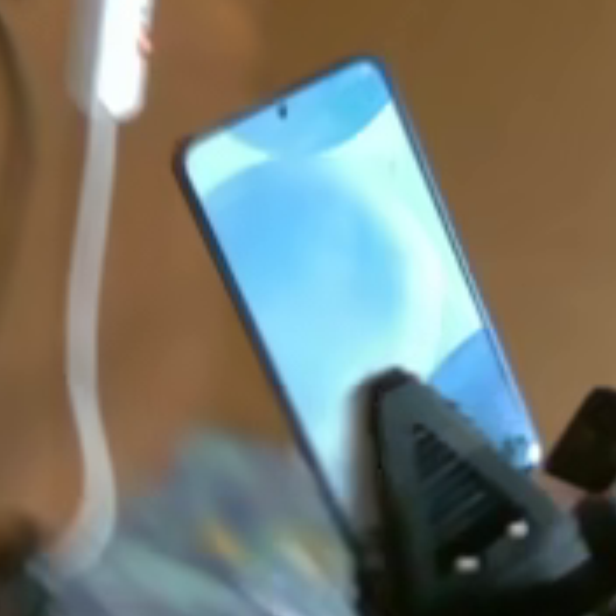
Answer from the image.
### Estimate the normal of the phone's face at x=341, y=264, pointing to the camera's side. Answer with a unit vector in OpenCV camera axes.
[0.34, 0.17, -0.93]

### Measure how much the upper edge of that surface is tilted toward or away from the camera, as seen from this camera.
9° toward

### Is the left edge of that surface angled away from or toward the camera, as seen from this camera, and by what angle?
22° toward

